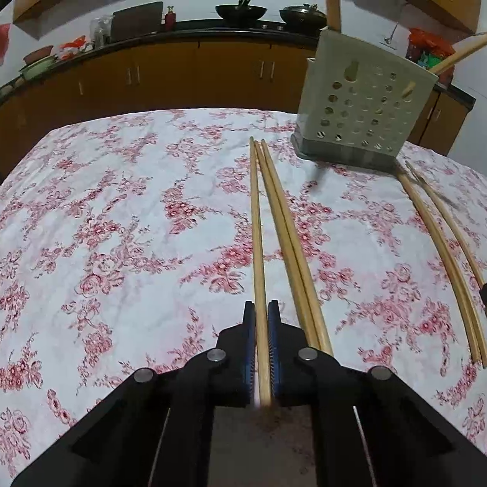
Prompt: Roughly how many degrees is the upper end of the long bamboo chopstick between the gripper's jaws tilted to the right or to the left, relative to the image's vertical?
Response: left by 3°

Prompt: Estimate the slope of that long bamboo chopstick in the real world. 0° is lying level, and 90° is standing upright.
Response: 1°

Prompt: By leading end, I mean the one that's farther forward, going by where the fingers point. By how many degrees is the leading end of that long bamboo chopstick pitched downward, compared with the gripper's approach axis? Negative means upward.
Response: -37

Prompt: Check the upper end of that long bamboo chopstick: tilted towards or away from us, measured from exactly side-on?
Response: away

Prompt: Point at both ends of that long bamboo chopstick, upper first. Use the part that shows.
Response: (252, 137) and (266, 407)

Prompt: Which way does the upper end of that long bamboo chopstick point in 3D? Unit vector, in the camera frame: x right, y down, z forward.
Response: (0.00, -0.78, 0.63)

